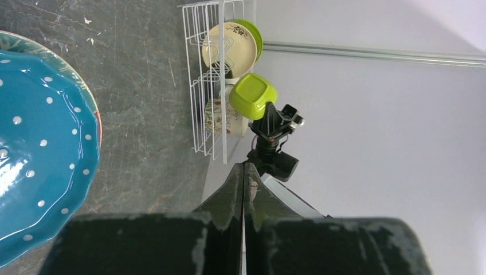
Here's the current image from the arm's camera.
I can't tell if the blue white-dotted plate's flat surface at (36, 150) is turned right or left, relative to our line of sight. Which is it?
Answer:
Right
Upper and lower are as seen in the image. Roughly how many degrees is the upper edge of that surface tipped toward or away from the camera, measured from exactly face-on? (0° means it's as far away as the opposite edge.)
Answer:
10° toward the camera
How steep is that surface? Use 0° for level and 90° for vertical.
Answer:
2°
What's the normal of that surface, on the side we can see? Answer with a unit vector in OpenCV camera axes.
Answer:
[0.96, 0.12, -0.24]
